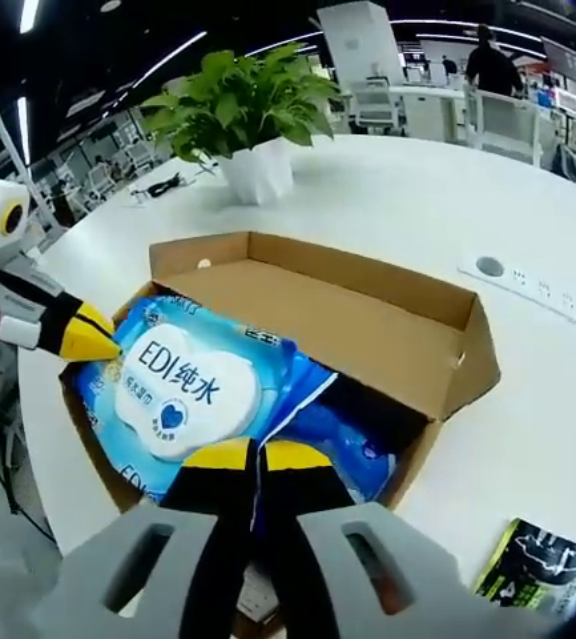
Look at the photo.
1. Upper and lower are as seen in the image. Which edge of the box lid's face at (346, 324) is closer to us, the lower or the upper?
the lower edge
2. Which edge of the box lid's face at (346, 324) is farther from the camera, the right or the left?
the right edge
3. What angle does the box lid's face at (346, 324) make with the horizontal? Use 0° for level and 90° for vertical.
30 degrees
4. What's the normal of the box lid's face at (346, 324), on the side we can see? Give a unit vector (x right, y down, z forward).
x=0.11, y=-0.90, z=-0.42
